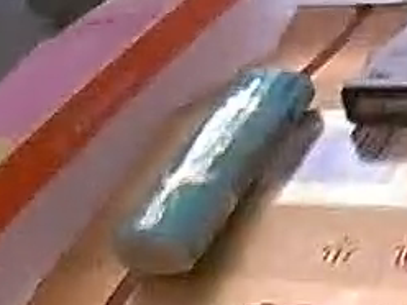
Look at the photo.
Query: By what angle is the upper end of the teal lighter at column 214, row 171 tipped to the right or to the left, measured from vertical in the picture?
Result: 36° right.
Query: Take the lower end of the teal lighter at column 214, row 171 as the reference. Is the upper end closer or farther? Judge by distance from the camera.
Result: Farther.
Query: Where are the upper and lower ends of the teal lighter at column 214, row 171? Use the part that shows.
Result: column 294, row 65 and column 138, row 279
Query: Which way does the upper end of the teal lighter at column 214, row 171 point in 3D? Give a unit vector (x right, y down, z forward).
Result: x=0.43, y=-0.58, z=0.69
